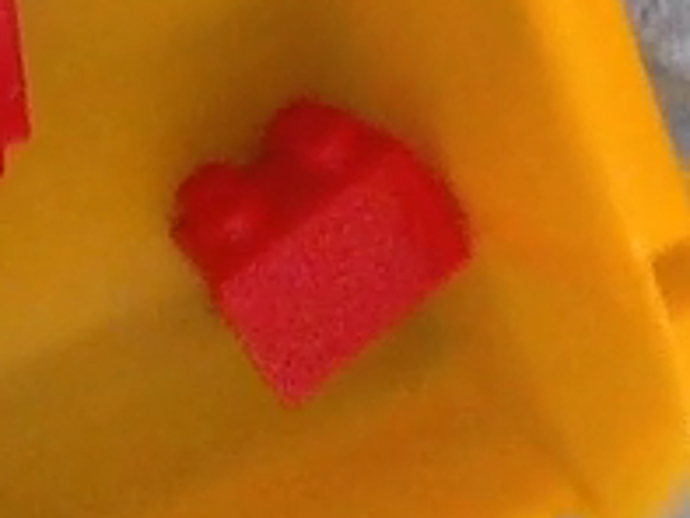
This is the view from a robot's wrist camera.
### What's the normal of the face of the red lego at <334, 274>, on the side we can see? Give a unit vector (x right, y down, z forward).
x=0.31, y=0.25, z=-0.92

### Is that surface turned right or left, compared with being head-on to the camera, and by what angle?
right by 18°

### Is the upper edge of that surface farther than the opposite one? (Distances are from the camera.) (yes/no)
no

